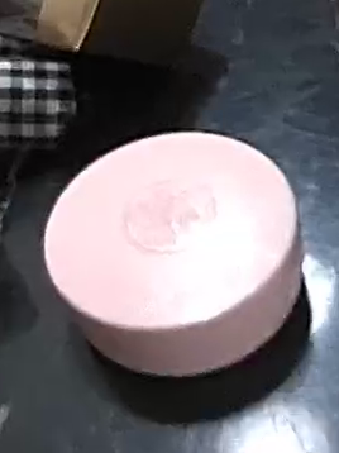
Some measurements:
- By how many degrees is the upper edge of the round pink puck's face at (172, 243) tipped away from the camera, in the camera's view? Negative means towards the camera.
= 38
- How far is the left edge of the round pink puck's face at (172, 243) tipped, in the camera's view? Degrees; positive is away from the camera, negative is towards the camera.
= 14
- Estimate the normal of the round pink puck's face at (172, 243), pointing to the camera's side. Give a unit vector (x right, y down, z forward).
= [-0.20, -0.62, -0.76]
